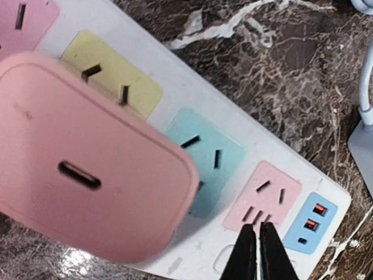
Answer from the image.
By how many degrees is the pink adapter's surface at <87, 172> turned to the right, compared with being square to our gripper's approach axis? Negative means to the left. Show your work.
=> Normal (right, down, forward): (0.36, 0.23, -0.90)
Fingers: (0.21, -0.57, 0.79)
Result: 37
